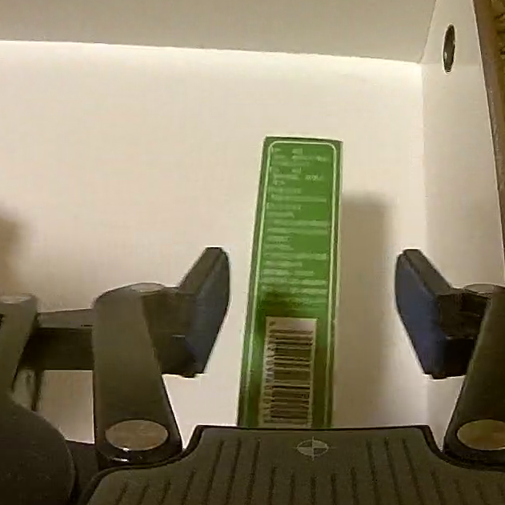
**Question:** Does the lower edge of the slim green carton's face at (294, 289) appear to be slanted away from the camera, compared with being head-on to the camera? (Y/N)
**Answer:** N

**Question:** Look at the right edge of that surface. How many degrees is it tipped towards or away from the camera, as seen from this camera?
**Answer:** 2 degrees towards.

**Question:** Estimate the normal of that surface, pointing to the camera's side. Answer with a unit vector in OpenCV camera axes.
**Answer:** x=-0.09, y=-0.39, z=-0.92

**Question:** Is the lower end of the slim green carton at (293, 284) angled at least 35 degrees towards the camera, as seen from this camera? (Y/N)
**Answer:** N

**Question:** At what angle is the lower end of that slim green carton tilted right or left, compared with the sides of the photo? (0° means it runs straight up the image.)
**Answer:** 5 degrees left.

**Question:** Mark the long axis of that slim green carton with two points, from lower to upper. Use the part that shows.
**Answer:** (281, 430) and (306, 137)

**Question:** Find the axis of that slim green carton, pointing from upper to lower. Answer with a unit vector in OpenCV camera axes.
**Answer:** x=-0.12, y=0.92, z=-0.38

